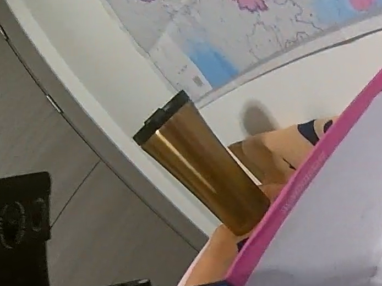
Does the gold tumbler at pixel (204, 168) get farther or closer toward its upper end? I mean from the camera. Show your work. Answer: Ends: upper (153, 113); lower (257, 222)
Axis, lower to upper (right, down, forward): [-0.68, -0.71, -0.20]
Result: Closer
